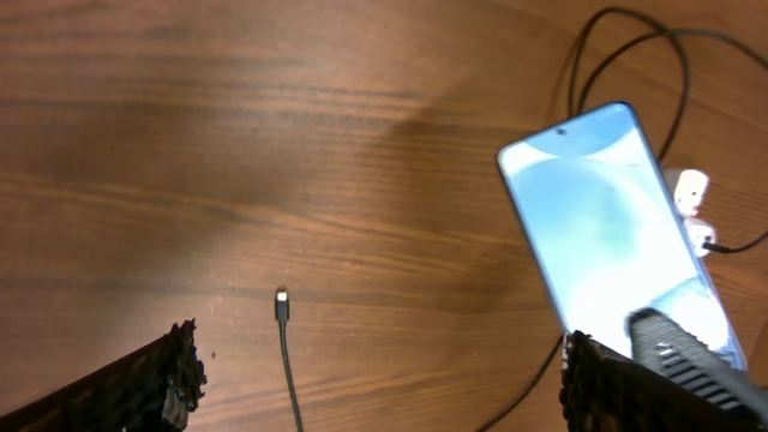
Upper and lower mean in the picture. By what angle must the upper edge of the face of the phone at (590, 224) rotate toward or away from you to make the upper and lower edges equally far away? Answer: Turn it away from me by 4°.
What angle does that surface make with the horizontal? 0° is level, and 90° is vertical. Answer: 40°.
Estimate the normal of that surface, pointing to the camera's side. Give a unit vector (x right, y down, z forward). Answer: [-0.29, 0.06, -0.95]
